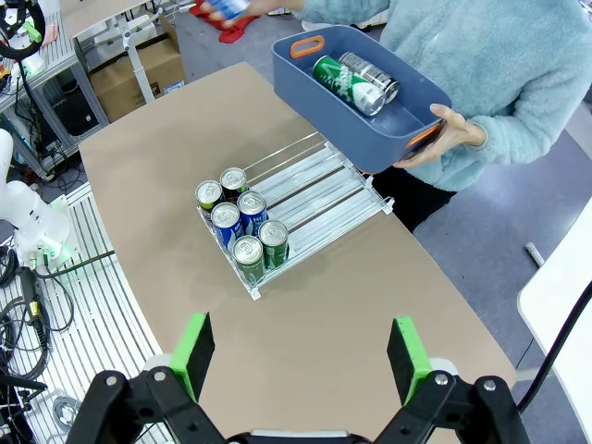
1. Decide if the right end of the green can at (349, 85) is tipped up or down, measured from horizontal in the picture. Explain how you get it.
Ends: right (381, 108); left (315, 64)
Result: Down
